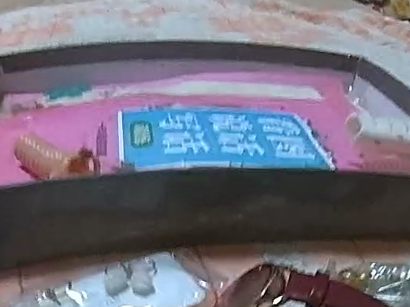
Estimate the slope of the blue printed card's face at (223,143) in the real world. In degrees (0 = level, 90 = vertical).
3 degrees

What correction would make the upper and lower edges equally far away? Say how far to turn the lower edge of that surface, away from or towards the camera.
turn it 63 degrees away from the camera

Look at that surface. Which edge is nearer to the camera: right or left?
the left edge

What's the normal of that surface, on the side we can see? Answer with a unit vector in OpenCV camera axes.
(0.12, -0.87, -0.48)

